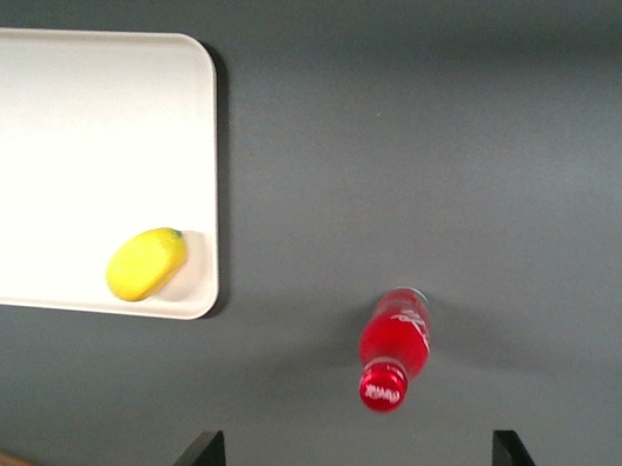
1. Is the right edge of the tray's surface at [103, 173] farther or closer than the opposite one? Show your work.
Normal (right, down, forward): x=-0.25, y=0.07, z=-0.97
Result: Closer
